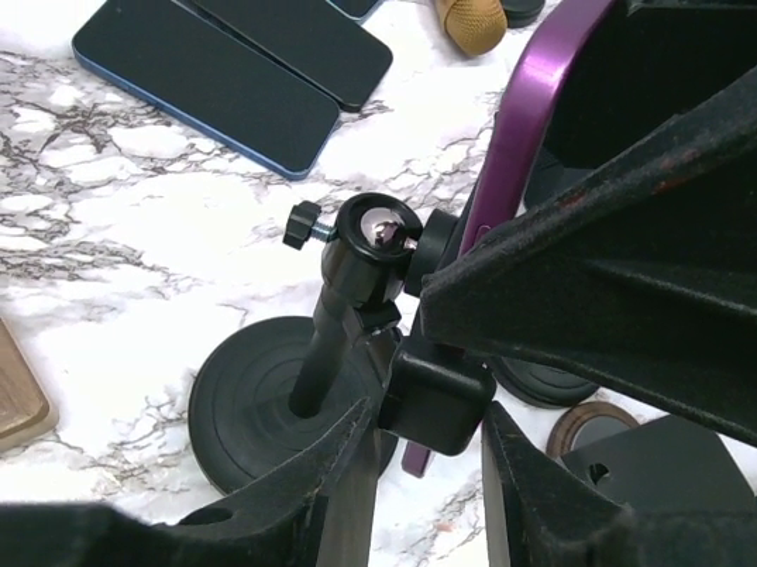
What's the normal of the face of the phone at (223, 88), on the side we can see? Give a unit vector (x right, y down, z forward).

x=0.31, y=-0.37, z=-0.88

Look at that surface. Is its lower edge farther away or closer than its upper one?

closer

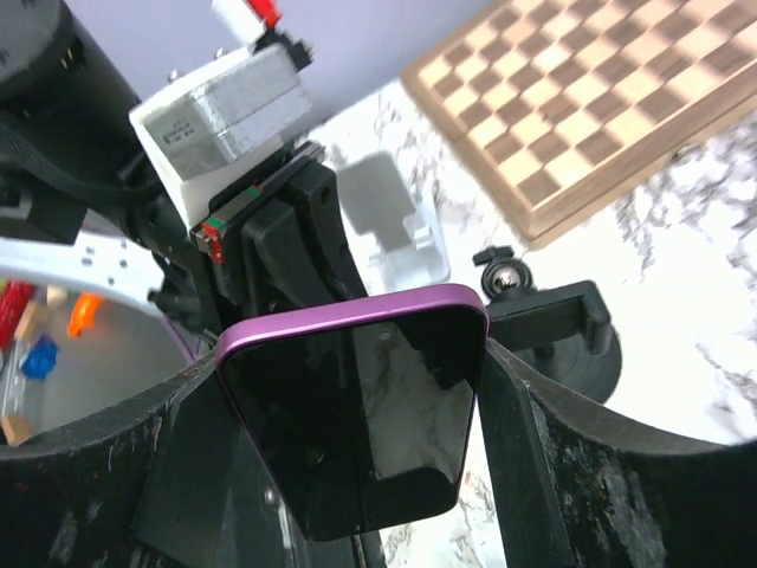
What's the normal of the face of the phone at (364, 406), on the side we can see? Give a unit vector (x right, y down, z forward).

x=0.17, y=0.58, z=-0.80

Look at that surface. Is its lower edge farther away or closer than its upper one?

farther away

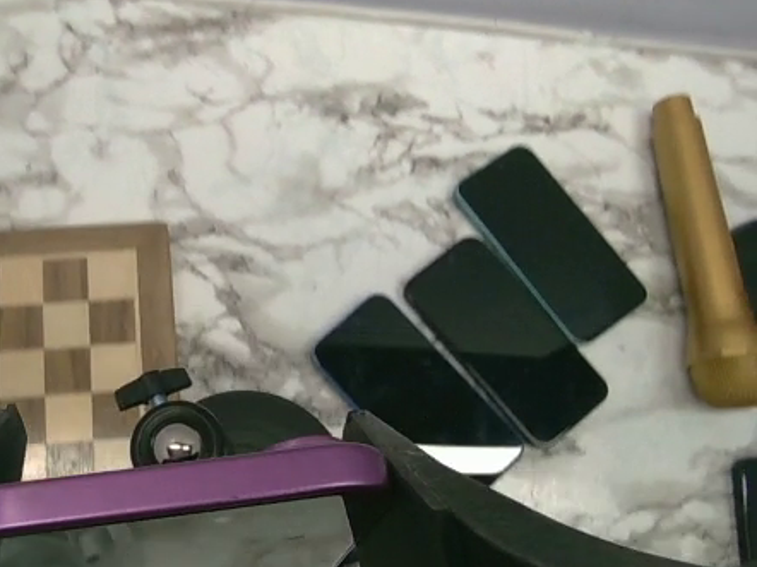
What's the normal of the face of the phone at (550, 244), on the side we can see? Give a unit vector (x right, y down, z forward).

x=0.25, y=-0.31, z=-0.92

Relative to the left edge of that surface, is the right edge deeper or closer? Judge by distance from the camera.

deeper

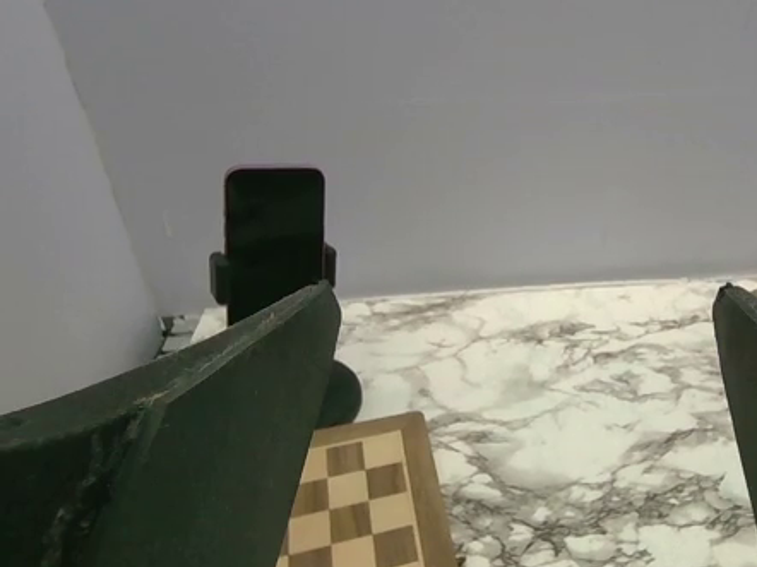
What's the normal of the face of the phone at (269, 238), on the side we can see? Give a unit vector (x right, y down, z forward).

x=0.27, y=0.34, z=-0.90

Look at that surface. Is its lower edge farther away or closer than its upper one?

farther away

